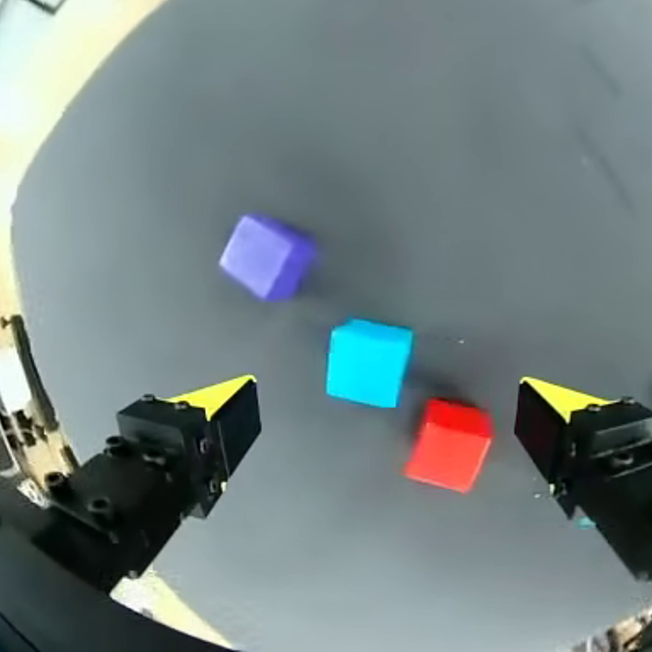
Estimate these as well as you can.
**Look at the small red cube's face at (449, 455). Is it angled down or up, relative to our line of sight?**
down

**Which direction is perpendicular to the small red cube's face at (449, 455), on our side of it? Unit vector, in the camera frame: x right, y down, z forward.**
(-0.32, 0.15, -0.94)

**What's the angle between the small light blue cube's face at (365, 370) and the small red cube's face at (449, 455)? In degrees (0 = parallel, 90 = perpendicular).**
4°

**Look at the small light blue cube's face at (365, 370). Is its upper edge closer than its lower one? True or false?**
true

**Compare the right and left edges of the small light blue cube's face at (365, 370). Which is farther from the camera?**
left

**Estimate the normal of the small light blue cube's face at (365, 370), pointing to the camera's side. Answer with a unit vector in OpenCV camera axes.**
(-0.26, 0.16, -0.95)

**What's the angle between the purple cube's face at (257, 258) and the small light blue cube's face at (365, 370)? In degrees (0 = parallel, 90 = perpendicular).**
4°

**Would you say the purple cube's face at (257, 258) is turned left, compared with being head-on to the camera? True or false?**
true

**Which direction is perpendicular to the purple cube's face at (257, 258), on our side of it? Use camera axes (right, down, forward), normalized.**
(-0.33, 0.16, -0.93)

